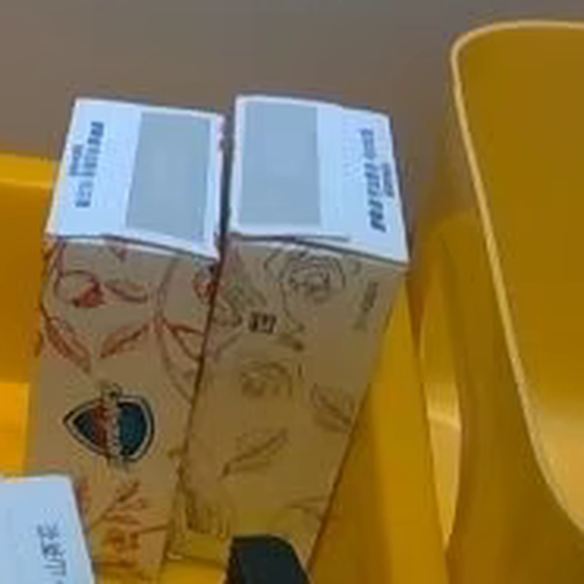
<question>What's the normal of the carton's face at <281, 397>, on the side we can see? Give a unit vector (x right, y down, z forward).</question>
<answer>(0.01, 0.60, -0.80)</answer>
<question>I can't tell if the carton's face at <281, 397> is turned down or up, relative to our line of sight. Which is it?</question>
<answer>Down.</answer>
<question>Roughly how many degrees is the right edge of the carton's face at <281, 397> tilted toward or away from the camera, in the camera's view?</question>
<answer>0 degrees.</answer>
